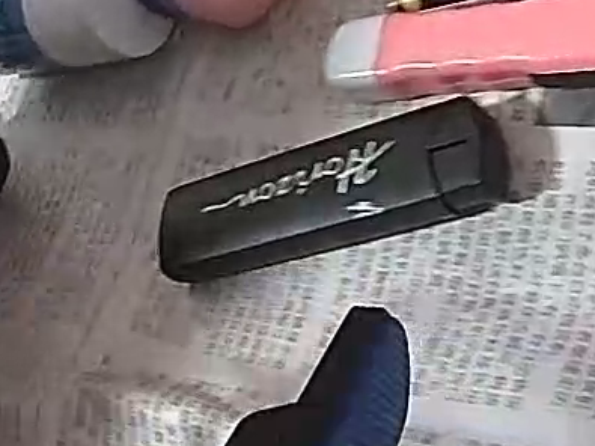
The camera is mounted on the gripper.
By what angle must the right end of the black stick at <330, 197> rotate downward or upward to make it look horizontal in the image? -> Turn it down by 17 degrees
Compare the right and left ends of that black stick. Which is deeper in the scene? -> Left
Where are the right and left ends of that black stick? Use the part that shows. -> <505, 142> and <155, 252>
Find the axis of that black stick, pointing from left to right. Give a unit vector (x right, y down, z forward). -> [0.81, -0.25, -0.54]
